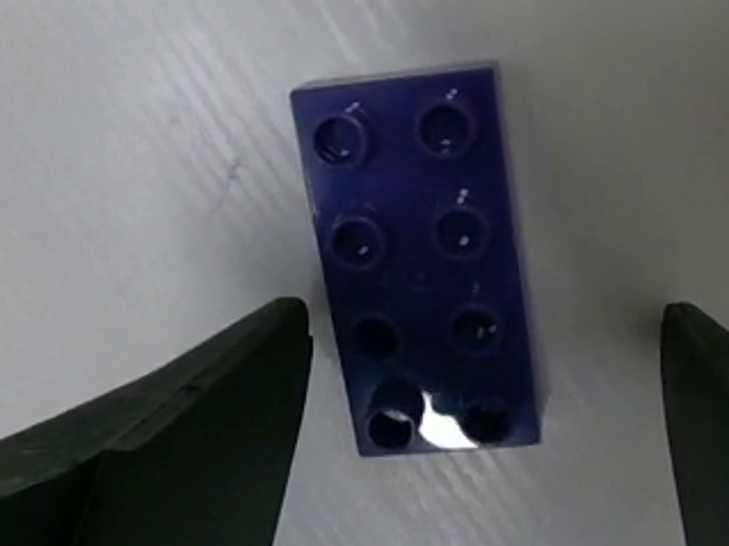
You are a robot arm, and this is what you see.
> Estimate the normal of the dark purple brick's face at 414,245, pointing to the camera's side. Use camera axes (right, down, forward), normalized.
(-0.19, 0.32, -0.93)
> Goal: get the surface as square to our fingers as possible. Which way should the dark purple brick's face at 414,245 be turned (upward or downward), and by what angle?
turn it down by 36°
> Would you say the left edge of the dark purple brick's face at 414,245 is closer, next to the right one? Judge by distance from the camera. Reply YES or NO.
NO
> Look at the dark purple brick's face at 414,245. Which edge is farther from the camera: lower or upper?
lower
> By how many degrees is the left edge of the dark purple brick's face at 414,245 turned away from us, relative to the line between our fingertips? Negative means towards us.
1
